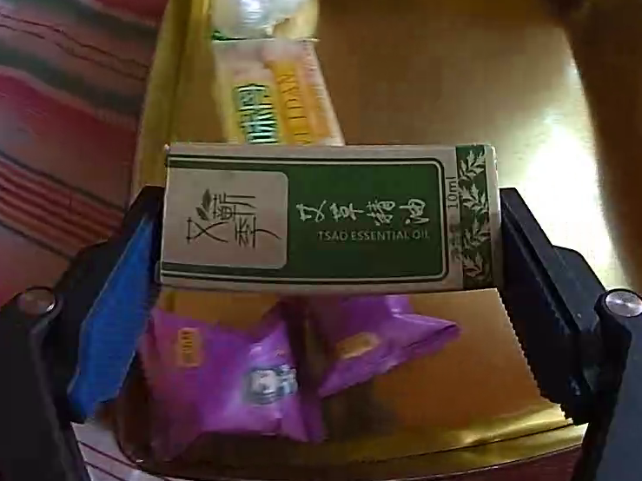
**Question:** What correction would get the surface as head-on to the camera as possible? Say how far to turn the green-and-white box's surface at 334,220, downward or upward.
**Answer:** turn it 11 degrees downward

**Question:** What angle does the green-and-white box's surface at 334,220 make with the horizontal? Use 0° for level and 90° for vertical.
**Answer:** 13 degrees

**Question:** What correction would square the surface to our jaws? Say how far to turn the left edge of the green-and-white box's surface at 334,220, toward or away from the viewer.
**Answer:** turn it 1 degree toward the viewer

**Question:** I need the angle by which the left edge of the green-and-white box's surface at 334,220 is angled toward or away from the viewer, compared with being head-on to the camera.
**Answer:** 1 degree toward the viewer

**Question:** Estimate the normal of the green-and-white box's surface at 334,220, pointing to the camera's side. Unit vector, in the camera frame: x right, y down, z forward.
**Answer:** [-0.01, -0.16, -0.99]

